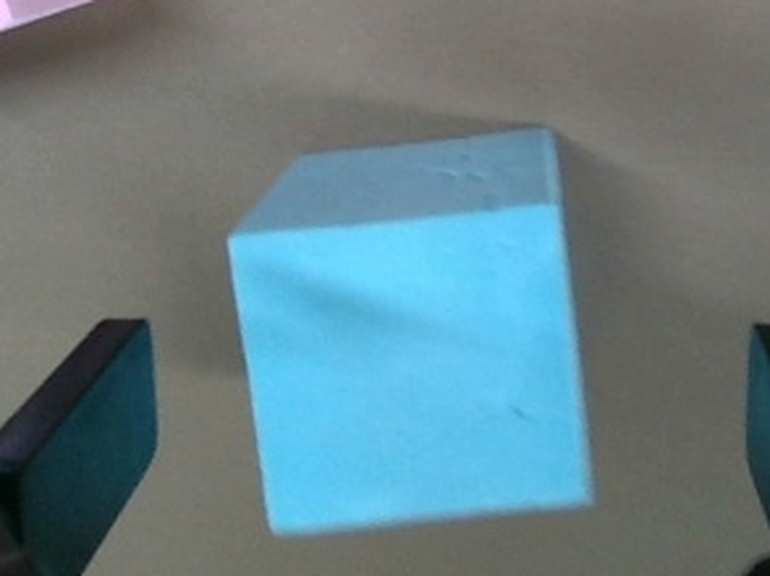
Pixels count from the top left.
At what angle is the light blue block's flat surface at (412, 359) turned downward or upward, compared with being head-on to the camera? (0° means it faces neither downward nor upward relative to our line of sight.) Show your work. Normal (right, down, forward): x=-0.12, y=0.35, z=-0.93
Result: Down by 25°.
